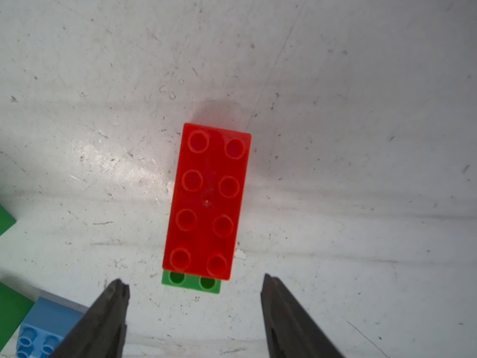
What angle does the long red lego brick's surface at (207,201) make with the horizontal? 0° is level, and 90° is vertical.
12°
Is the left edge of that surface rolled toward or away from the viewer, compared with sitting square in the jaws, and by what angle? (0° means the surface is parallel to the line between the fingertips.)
2° away
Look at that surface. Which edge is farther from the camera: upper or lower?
Lower
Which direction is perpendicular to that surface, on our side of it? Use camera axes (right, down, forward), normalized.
[0.15, 0.23, -0.96]
